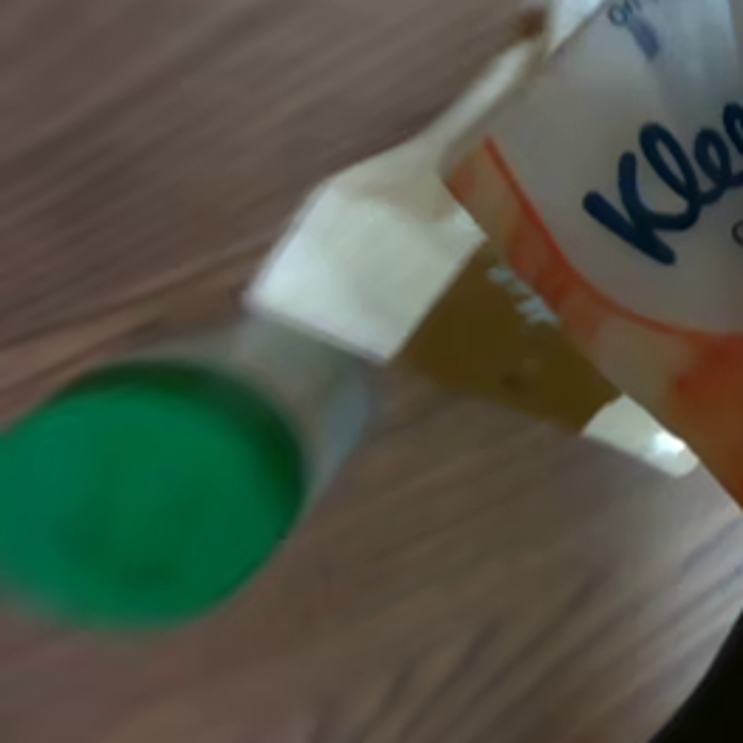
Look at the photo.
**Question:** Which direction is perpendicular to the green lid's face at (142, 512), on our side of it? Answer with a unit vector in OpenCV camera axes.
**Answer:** [-0.23, 0.34, -0.91]

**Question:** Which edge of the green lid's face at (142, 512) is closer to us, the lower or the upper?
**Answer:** the upper edge

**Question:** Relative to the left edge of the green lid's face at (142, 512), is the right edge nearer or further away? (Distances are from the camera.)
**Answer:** nearer

